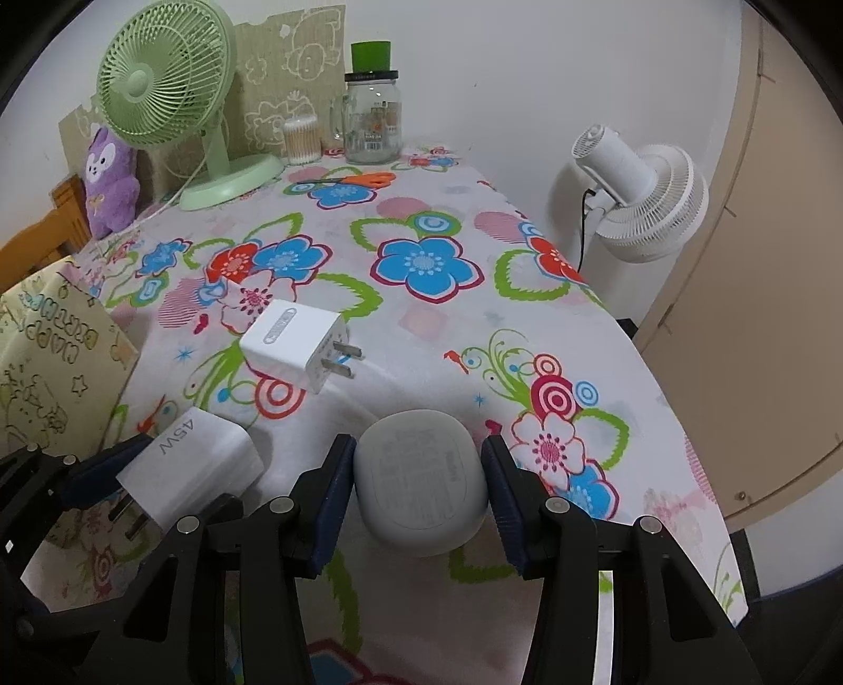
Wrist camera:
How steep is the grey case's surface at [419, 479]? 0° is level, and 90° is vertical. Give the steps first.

Normal (right, down, forward): (-0.04, -0.65, -0.76)
Up: (0.03, -0.66, -0.75)
Result: 4 degrees.

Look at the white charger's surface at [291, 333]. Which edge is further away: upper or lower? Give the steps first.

Normal (right, down, forward): (0.03, -0.65, -0.76)
Result: The upper edge.

